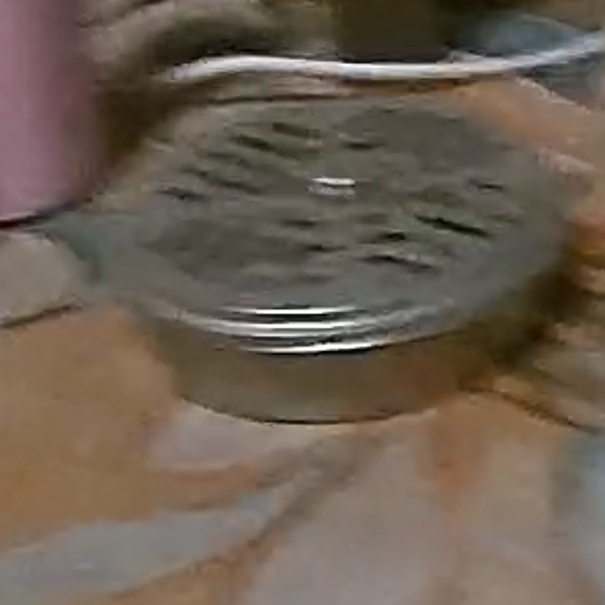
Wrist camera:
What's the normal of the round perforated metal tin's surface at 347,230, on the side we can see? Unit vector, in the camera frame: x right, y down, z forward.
x=-0.10, y=-0.81, z=-0.58
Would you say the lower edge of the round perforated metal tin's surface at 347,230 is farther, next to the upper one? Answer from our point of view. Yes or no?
no
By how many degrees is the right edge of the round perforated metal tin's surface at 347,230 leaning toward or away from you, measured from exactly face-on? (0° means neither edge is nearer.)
7° toward
